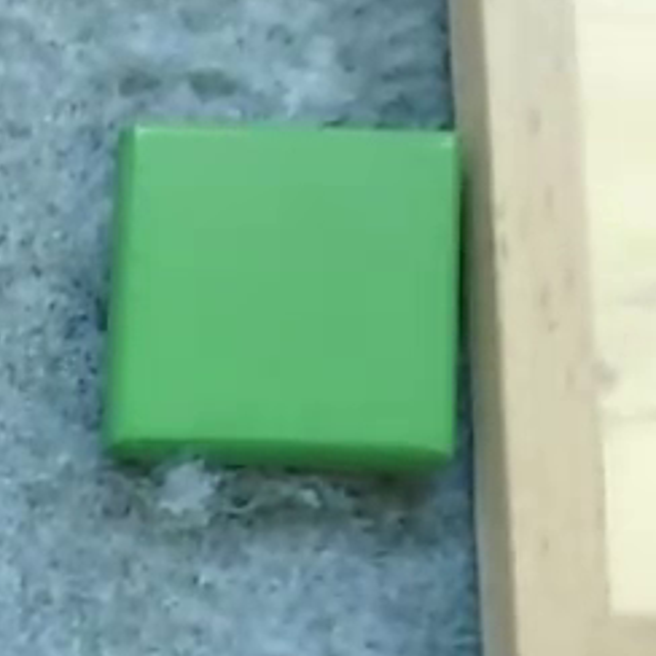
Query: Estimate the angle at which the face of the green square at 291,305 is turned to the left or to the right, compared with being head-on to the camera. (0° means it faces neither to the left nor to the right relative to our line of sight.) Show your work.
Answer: Normal (right, down, forward): x=0.27, y=-0.28, z=-0.92
Result: Right by 15 degrees.
